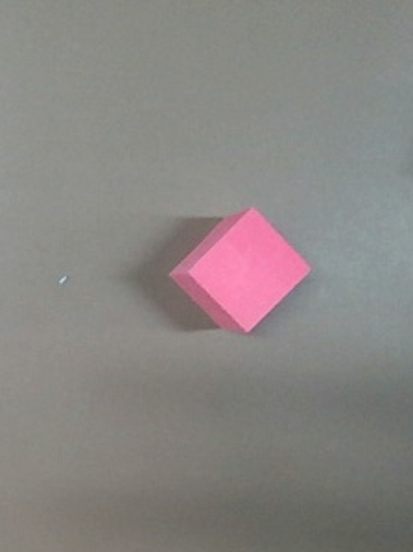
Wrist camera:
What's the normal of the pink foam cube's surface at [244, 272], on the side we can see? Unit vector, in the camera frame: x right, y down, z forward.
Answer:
(0.25, -0.03, -0.97)
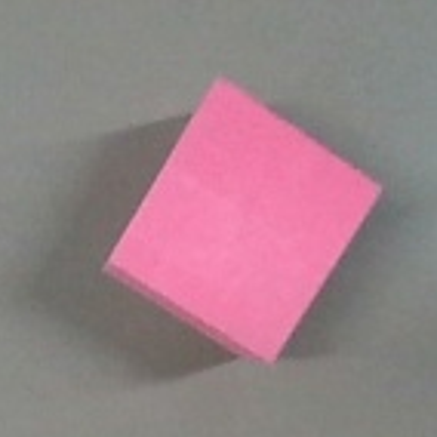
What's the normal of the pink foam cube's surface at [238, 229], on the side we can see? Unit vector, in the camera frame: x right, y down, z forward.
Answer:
(0.11, -0.08, -0.99)
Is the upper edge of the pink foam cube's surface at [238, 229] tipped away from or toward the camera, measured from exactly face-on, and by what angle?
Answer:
4 degrees away
